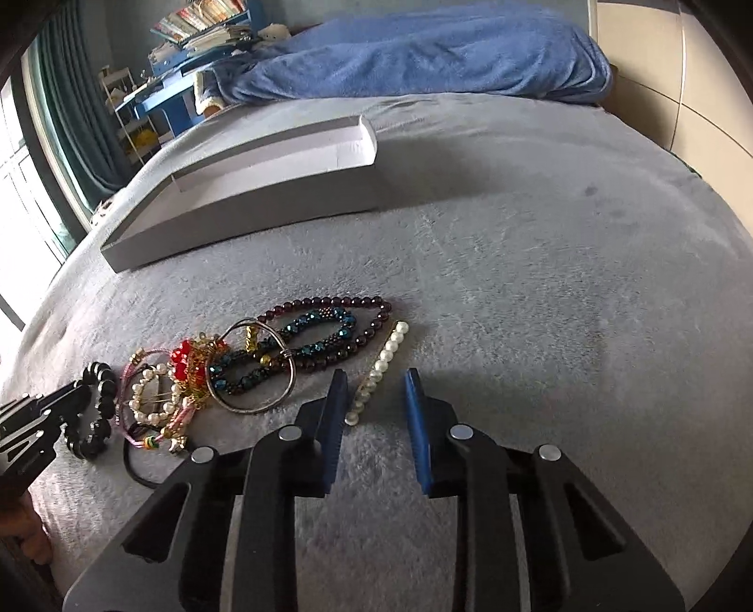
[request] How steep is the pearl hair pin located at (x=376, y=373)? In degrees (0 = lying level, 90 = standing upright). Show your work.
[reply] Ends: upper (x=405, y=322); lower (x=346, y=424)
Axis, lower to upper (right, down, forward): [0.47, -0.72, 0.51]
Up: [-0.11, -0.63, -0.76]
Result: 1 deg
